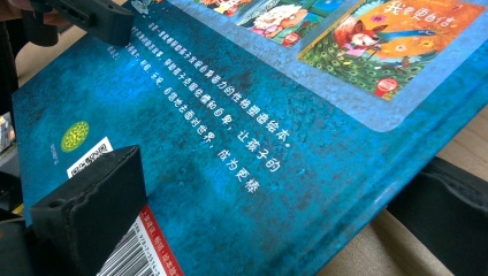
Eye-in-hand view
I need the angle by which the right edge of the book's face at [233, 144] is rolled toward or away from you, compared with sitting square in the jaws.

Toward by 21°.

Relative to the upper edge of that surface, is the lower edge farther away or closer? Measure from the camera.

Closer.

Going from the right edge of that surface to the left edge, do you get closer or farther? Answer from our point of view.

Farther.

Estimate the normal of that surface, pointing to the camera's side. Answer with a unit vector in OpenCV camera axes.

[-0.35, -0.46, -0.82]

